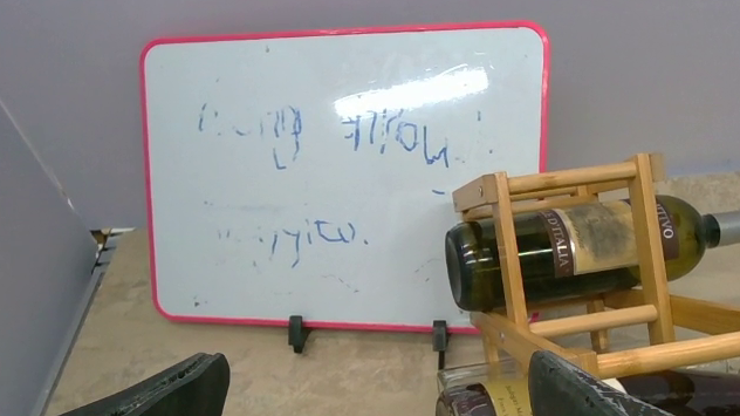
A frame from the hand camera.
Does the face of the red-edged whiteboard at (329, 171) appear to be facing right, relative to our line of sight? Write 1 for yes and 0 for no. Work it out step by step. Normal (right, down, forward): [-0.21, 0.01, -0.98]
Result: 0
